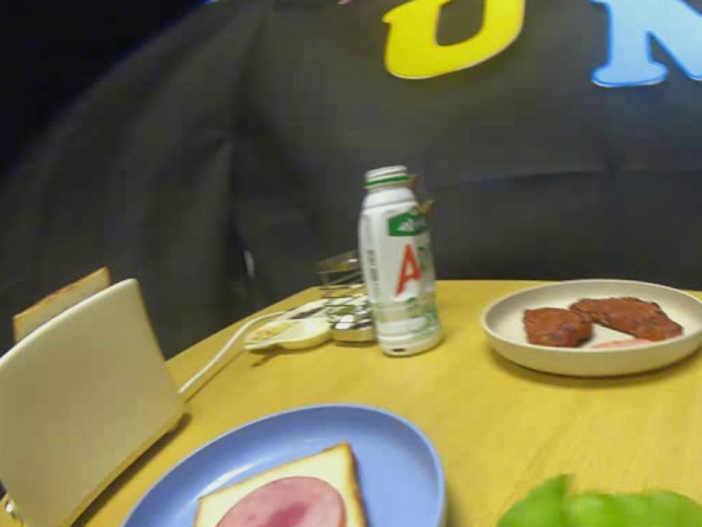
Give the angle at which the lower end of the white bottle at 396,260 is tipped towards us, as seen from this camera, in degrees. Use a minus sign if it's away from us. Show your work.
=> Ends: lower 413,355; upper 387,166
Axis, upper to lower (right, down, forward): (0.19, 0.98, 0.04)
Result: -4
